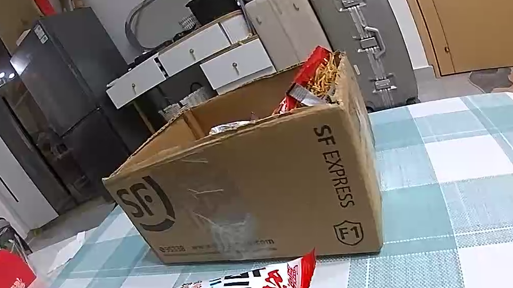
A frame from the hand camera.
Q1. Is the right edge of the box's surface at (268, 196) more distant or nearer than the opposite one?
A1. nearer

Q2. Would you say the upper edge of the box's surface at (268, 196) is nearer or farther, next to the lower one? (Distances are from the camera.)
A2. nearer

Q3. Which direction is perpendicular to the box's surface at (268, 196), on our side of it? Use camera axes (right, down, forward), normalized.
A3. (-0.26, 0.45, -0.85)

